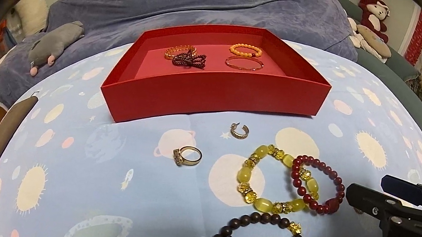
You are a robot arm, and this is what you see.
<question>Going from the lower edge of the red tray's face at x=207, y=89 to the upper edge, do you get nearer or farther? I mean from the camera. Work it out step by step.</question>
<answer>Normal (right, down, forward): [0.09, 0.67, -0.74]
Result: nearer</answer>
